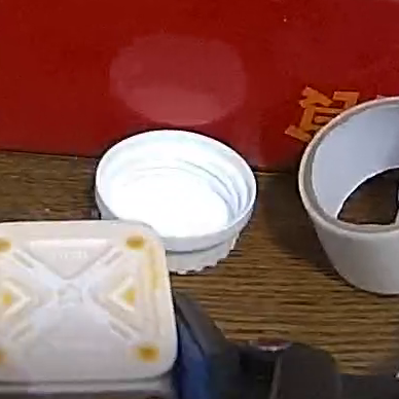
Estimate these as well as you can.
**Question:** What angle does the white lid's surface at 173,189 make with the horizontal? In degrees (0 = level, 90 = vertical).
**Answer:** 7 degrees.

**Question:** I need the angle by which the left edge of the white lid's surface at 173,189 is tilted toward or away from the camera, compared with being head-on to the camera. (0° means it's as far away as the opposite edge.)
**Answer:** Toward by 12 degrees.

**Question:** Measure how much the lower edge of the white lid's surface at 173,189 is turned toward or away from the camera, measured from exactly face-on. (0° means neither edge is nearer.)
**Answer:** Toward by 41 degrees.

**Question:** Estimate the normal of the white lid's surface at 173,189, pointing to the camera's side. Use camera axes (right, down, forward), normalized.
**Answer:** (0.18, -0.64, -0.74)

